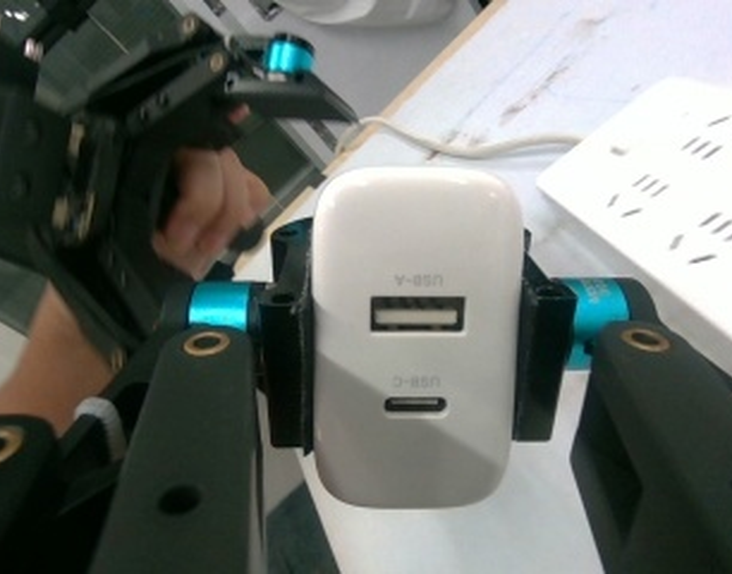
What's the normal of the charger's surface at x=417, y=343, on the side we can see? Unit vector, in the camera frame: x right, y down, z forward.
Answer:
x=-0.01, y=0.17, z=-0.98
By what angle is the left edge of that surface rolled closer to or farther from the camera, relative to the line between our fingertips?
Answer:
Farther by 2 degrees
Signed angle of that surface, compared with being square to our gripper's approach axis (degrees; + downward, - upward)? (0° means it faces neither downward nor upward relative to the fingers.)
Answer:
-8
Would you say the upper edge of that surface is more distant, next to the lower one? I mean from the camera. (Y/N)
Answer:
N
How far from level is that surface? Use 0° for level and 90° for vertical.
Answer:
65 degrees
